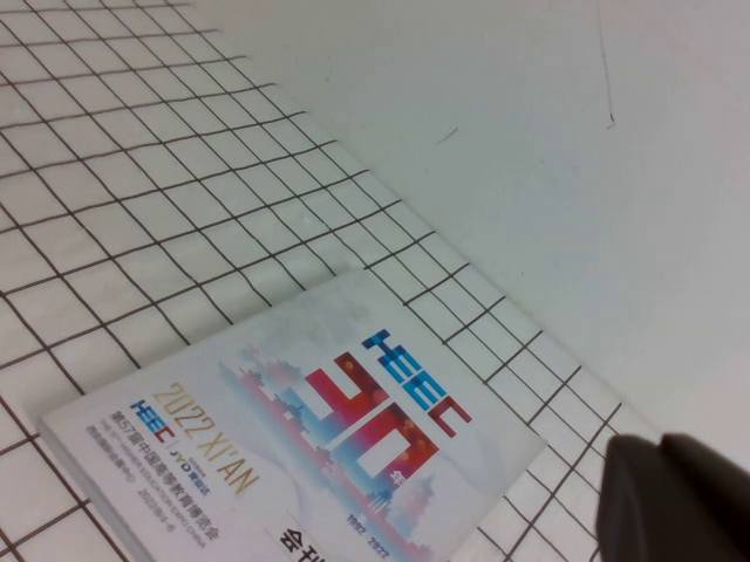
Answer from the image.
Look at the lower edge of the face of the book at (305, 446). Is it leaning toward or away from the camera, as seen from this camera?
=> Toward the camera.
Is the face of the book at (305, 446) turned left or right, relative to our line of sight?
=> Right.
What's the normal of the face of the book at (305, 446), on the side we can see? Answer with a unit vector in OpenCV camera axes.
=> x=0.46, y=-0.63, z=-0.62
